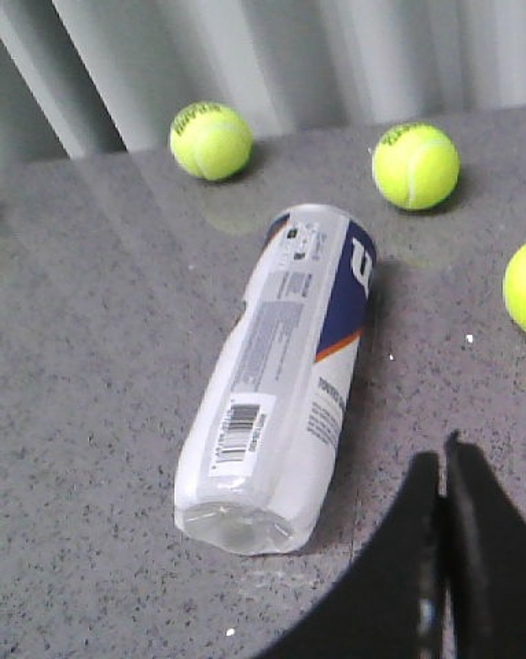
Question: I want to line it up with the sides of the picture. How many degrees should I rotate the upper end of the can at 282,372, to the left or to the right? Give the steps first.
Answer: Ends: upper 334,207; lower 226,551
Result: Turn it to the left by 17°

